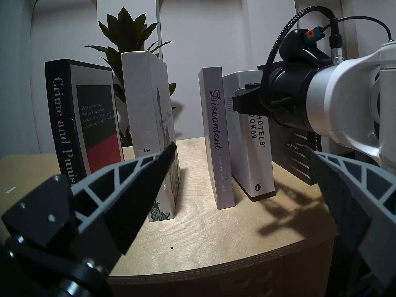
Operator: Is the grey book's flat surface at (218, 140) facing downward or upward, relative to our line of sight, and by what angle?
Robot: Down by 16°
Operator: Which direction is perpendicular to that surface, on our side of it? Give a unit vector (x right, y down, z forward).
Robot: (-0.01, 0.32, -0.95)
